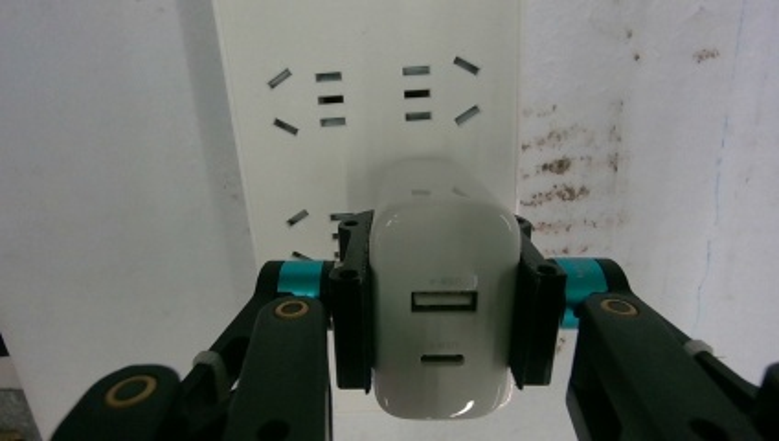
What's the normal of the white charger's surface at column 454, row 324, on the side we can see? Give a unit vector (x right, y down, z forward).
(0.00, 0.26, -0.96)

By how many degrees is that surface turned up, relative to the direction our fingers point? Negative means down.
2

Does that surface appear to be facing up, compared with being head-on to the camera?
no

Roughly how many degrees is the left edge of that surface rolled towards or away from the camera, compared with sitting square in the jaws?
away by 1°

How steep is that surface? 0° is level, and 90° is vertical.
2°

